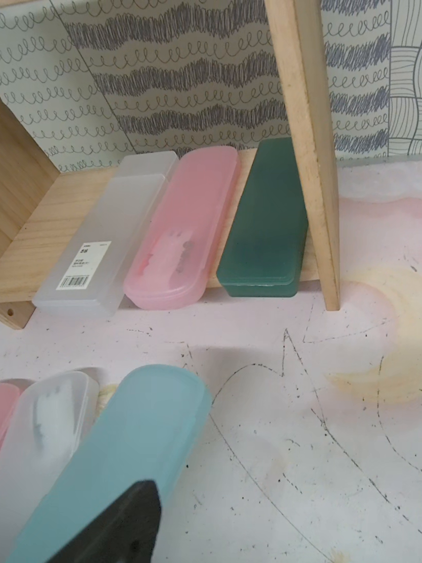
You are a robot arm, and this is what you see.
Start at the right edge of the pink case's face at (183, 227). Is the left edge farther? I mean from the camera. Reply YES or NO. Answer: YES
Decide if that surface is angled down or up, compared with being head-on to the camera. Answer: Up
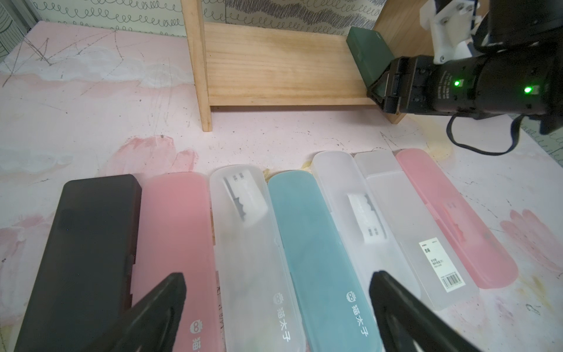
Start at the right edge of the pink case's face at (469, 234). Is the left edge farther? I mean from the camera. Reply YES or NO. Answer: NO
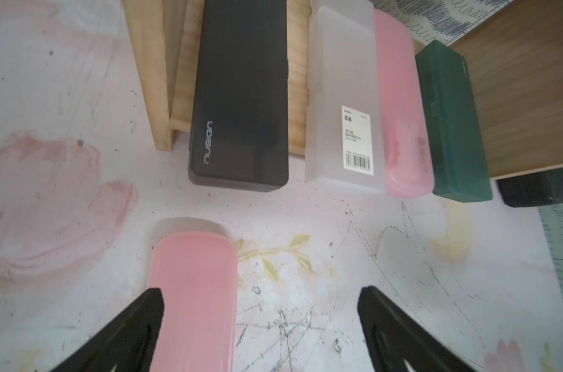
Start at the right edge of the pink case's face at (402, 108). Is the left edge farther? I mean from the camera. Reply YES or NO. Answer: NO
